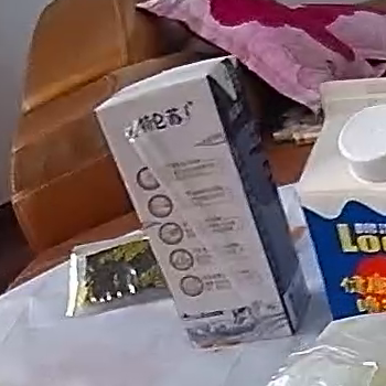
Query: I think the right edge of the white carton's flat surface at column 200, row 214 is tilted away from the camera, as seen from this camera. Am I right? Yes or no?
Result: No.
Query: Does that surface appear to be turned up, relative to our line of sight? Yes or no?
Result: No.
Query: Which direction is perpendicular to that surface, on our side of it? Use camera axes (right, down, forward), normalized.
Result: x=-0.31, y=0.40, z=-0.86
